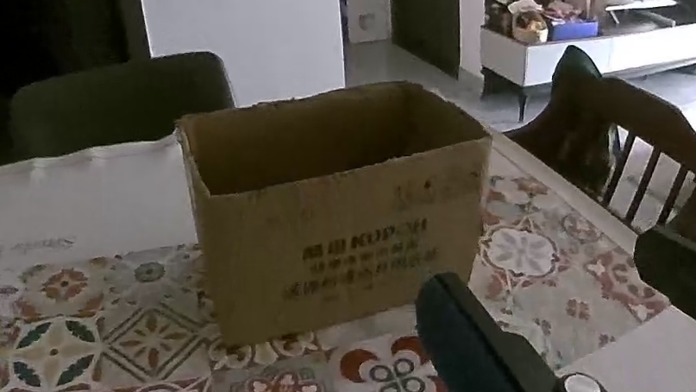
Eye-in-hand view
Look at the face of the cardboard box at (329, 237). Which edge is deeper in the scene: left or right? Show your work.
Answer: Normal (right, down, forward): x=0.37, y=0.50, z=-0.78
Result: right
